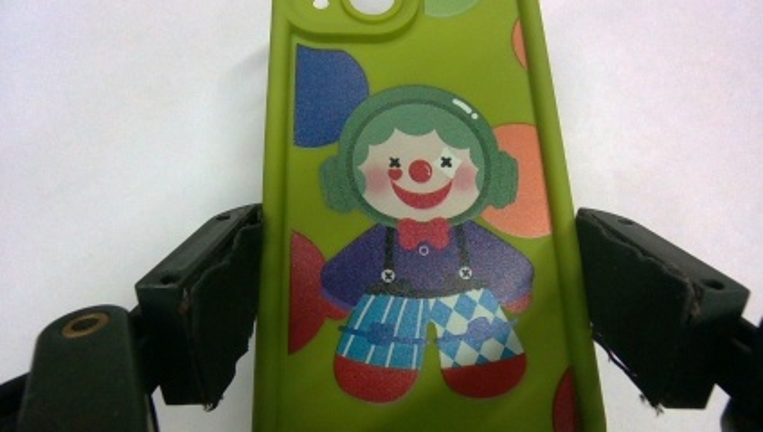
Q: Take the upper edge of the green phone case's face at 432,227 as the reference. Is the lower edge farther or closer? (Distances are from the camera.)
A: Closer
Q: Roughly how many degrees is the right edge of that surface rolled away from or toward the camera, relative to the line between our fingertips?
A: Away by 2 degrees
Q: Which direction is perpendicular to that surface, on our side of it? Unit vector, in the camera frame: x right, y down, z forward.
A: (0.03, -0.24, -0.97)
